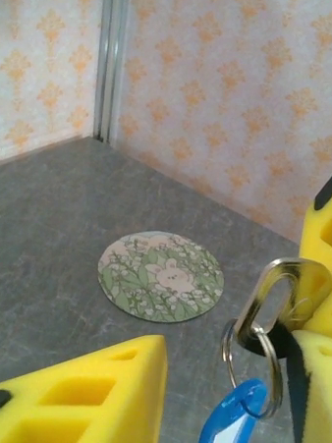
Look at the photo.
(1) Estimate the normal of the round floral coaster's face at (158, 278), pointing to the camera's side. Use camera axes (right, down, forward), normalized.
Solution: x=0.17, y=-0.79, z=-0.59
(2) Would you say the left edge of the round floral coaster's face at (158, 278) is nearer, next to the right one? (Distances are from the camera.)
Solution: yep
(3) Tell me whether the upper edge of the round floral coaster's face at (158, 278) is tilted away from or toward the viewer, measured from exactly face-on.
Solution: away
